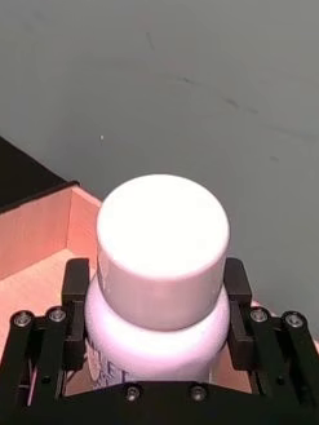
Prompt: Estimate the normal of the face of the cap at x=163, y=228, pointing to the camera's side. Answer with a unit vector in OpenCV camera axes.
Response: [0.02, -0.70, -0.71]

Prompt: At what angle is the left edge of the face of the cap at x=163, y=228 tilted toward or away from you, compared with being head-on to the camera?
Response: 2° toward me

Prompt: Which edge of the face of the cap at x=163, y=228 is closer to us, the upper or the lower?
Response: the lower edge

